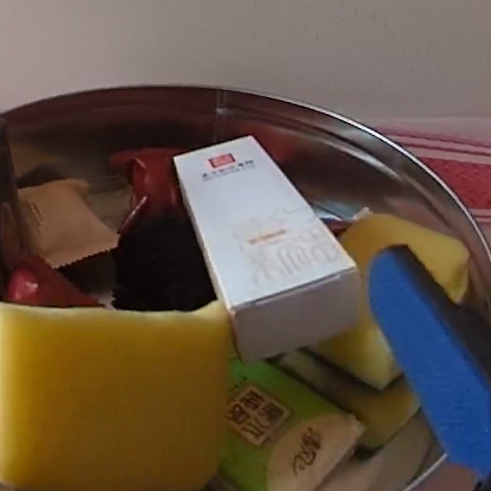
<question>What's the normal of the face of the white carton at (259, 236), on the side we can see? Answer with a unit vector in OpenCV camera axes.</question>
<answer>x=-0.19, y=-0.80, z=-0.56</answer>
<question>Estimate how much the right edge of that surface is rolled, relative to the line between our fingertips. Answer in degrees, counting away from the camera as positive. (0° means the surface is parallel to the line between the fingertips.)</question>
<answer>-16</answer>
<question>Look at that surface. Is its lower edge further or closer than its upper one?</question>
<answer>closer</answer>
